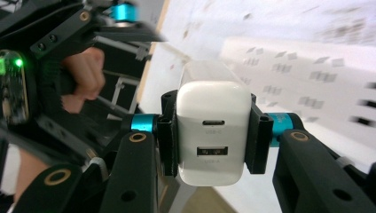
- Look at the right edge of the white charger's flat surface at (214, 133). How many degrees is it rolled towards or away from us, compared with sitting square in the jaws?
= 1 deg towards us
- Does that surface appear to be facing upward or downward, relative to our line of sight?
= downward
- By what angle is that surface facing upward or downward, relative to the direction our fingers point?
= 1 deg downward
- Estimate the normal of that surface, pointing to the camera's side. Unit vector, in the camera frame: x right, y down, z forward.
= [-0.01, 0.33, -0.94]
